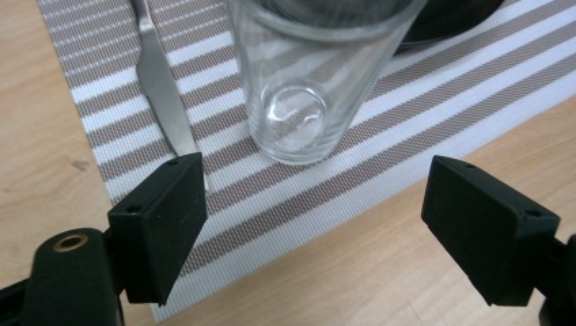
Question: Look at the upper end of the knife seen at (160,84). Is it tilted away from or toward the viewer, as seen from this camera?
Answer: Away

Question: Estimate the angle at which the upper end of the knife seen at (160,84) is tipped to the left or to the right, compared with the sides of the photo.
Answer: 16 degrees left

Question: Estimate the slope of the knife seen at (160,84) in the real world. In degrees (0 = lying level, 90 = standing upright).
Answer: 0 degrees

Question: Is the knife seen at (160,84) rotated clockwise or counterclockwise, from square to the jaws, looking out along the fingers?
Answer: CCW

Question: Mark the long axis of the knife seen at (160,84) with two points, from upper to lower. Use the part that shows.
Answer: (136,0) and (181,156)

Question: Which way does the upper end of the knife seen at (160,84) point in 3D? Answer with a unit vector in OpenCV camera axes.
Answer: (-0.36, -0.89, 0.27)

